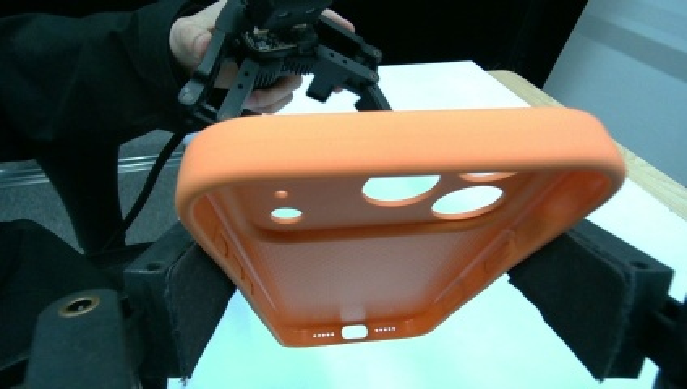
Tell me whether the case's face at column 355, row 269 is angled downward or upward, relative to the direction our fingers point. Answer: downward
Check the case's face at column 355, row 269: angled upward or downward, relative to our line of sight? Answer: downward
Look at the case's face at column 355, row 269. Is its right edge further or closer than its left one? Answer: further
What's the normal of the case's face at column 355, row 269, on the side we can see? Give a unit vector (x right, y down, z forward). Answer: [0.08, 0.83, -0.55]
